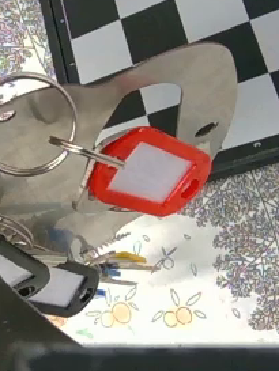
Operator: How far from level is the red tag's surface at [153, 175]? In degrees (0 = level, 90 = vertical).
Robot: 75 degrees
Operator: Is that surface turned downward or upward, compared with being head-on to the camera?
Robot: down
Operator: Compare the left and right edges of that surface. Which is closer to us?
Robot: left
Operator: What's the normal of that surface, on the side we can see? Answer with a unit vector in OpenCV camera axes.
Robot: [0.56, 0.60, -0.57]
